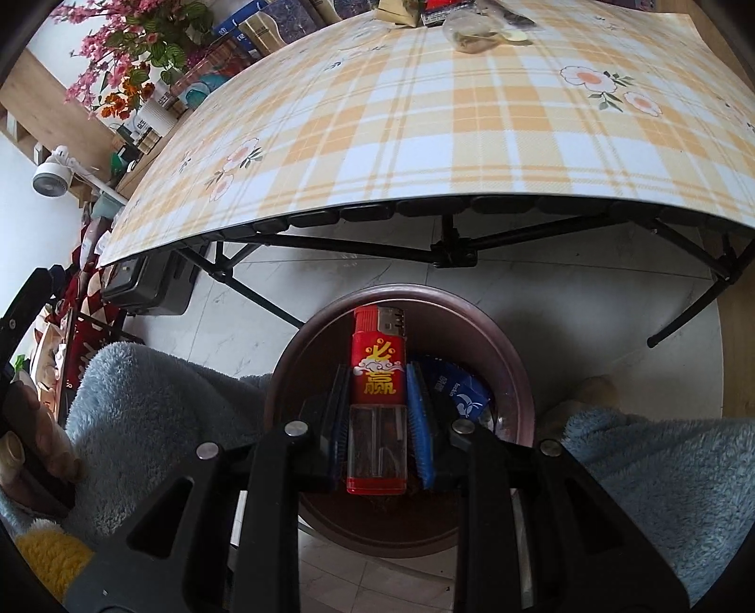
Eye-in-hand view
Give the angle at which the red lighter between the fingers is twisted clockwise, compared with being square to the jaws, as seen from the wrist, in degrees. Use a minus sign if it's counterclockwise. 0
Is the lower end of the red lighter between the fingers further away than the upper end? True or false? False
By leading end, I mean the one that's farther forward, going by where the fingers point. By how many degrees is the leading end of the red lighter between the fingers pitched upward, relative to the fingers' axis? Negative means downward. 48
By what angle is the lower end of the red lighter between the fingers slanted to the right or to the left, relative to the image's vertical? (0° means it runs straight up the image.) 0°
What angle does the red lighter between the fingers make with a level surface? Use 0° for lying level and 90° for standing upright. 3°
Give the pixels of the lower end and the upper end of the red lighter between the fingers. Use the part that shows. 379,495 and 378,305
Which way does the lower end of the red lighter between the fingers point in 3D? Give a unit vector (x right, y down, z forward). x=0.00, y=0.90, z=-0.44
